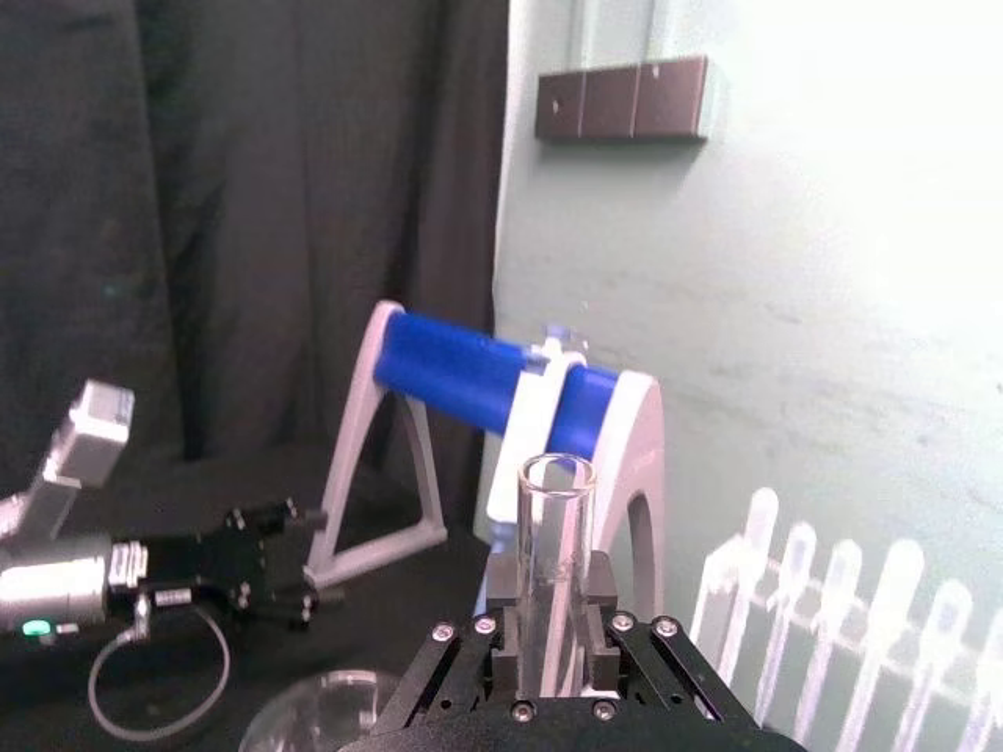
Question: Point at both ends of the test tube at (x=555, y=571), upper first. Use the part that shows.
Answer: (x=560, y=454) and (x=548, y=699)

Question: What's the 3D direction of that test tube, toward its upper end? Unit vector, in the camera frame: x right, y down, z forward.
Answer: [0.02, -0.97, -0.25]

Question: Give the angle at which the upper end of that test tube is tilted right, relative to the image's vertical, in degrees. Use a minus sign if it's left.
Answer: 3

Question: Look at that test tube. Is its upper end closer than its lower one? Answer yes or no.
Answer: Yes.

